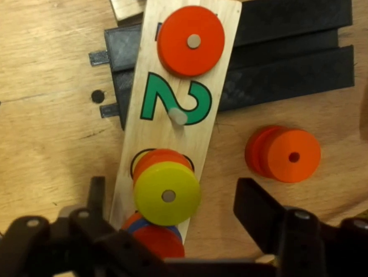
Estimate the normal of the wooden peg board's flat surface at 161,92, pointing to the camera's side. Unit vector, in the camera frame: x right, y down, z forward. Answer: [0.22, 0.23, -0.95]
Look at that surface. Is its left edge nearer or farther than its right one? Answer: Nearer.
